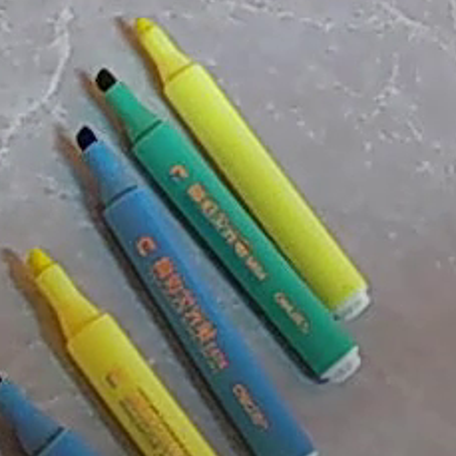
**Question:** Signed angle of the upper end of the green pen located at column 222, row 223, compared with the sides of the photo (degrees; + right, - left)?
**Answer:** -40

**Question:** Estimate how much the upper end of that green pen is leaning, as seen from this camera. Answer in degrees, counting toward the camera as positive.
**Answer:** -3

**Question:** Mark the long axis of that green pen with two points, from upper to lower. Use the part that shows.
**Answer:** column 98, row 72 and column 349, row 376

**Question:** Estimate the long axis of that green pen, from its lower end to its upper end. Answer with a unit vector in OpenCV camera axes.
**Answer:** [-0.64, -0.77, 0.05]

